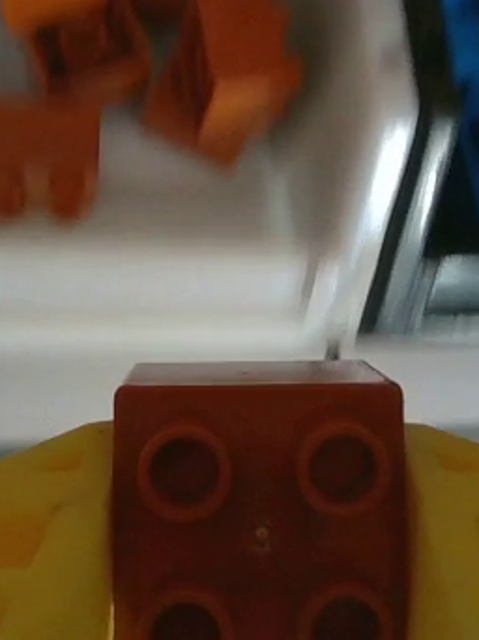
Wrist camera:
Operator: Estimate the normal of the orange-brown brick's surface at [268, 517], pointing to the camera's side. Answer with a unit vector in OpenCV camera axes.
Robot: [0.05, 0.04, -1.00]
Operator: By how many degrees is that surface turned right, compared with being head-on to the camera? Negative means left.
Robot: 5
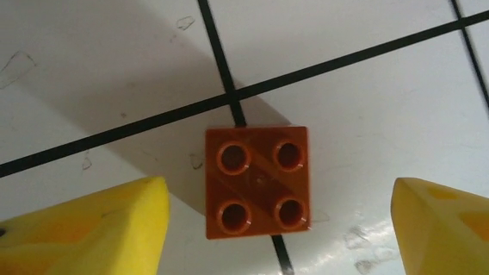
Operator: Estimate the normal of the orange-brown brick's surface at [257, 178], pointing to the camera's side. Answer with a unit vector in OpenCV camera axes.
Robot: [0.09, 0.06, -0.99]
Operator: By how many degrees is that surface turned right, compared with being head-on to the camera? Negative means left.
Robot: 7
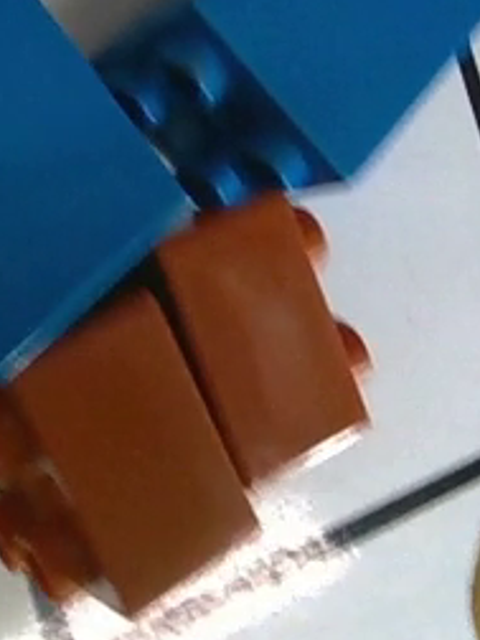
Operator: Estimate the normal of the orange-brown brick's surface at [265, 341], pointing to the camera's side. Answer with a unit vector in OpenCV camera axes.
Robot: [0.51, -0.01, -0.86]
